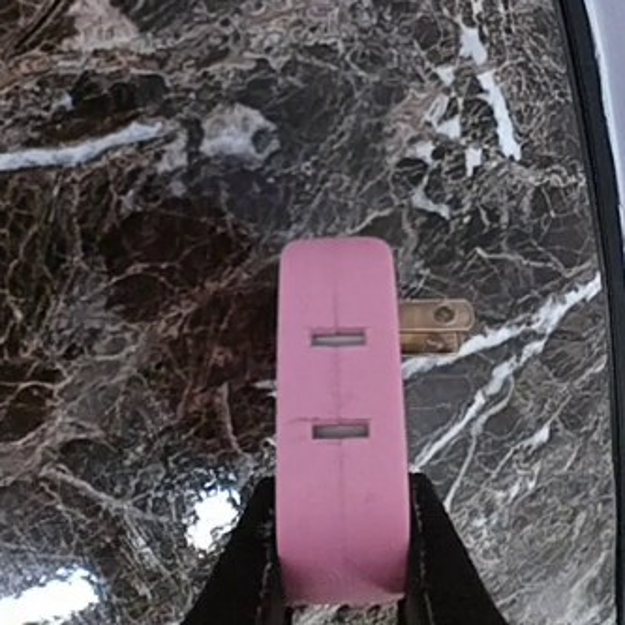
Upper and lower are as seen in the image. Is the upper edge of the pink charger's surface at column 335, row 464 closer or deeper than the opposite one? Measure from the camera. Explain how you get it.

Normal (right, down, forward): [-0.01, -0.37, -0.93]
Result: Deeper

